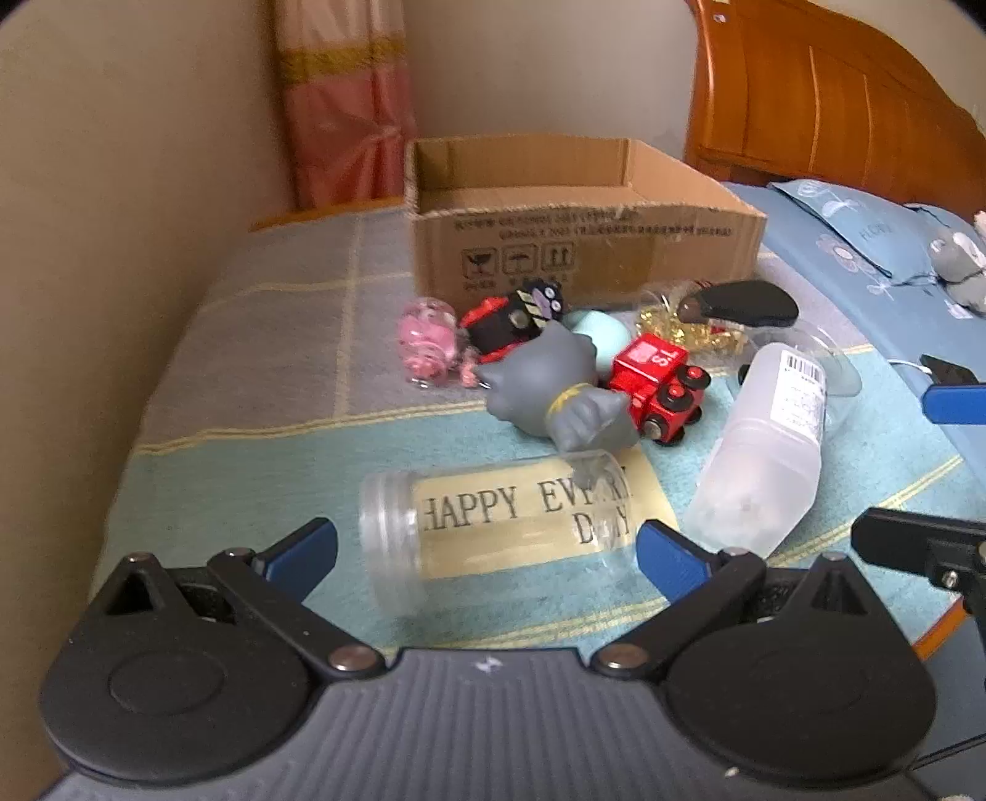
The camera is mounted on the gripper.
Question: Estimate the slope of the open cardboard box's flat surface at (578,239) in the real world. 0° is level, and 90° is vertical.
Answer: 89 degrees

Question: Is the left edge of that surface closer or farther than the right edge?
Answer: closer

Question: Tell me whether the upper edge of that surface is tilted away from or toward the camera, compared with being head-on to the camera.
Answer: toward

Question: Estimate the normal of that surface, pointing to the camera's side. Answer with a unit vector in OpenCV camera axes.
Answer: x=0.19, y=0.68, z=-0.71

